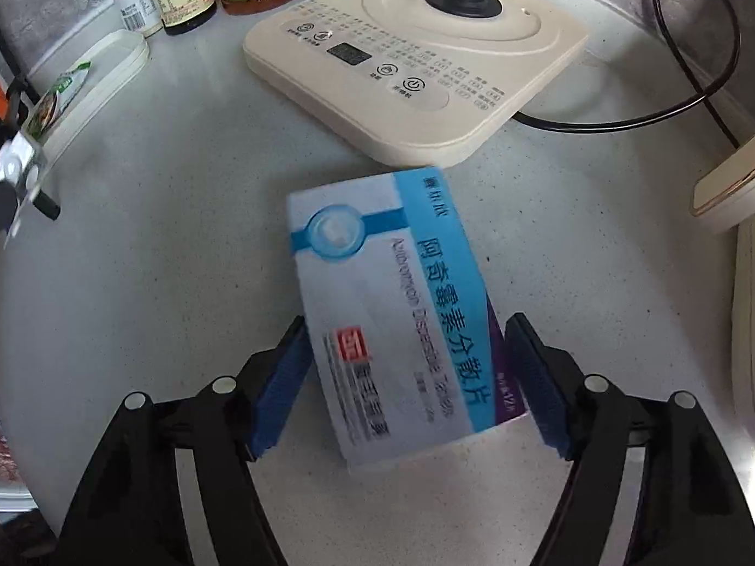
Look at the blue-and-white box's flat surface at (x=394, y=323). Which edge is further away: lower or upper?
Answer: upper
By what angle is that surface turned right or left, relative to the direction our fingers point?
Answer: right by 5 degrees
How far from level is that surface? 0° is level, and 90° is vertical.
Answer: 1 degree
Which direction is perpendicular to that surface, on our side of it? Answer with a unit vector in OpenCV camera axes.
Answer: [-0.01, -0.28, -0.96]
